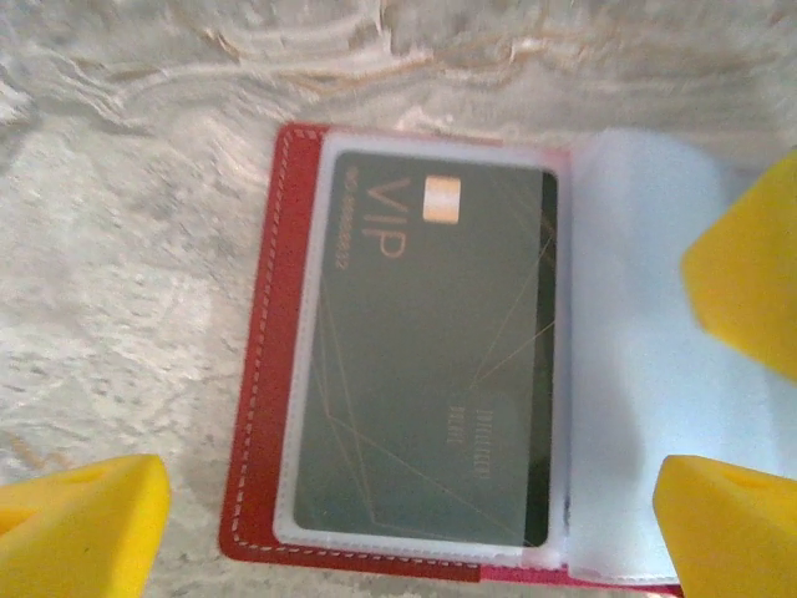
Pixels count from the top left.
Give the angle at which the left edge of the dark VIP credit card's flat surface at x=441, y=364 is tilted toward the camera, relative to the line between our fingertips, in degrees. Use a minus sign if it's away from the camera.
3
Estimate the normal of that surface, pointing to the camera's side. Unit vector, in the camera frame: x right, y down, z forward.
[0.02, -0.20, -0.98]
